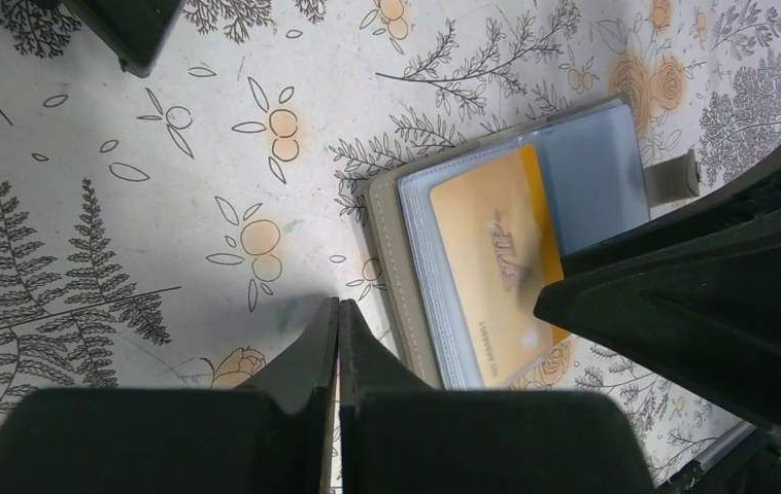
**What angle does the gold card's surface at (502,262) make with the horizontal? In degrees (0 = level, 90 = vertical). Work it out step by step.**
Normal (right, down, forward): [0.53, 0.06, -0.85]
Up: [0.57, 0.05, -0.82]
Result: 3 degrees

